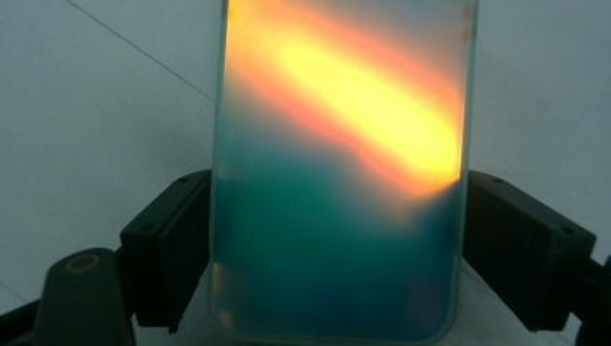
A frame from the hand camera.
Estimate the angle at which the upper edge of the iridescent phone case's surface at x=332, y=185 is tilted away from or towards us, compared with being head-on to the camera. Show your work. Normal (right, down, forward): [-0.02, -0.03, -1.00]
Result: 0 degrees.
